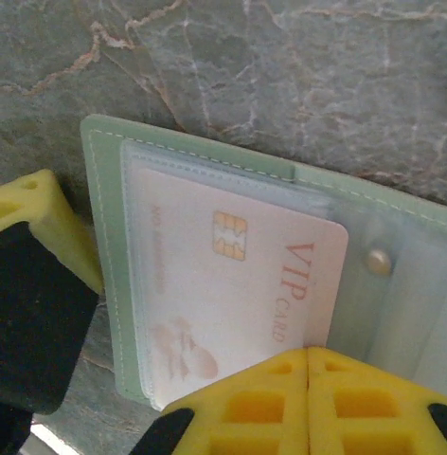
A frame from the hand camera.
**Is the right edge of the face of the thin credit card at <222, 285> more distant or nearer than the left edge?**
nearer

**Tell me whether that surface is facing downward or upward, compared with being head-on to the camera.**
downward

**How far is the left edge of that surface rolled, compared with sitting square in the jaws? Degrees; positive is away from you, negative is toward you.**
22

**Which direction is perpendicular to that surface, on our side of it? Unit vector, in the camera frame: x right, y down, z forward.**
[-0.55, 0.35, -0.76]

